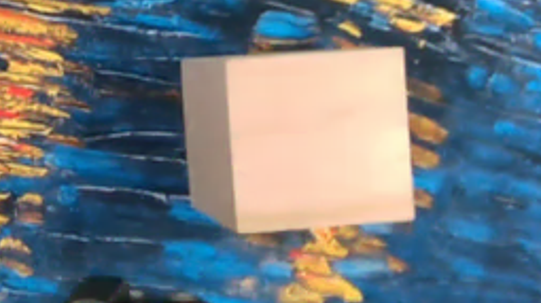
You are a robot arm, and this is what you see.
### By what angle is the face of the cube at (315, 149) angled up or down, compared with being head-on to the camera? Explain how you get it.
Normal (right, down, forward): (0.33, 0.09, -0.94)
Result: down by 5°

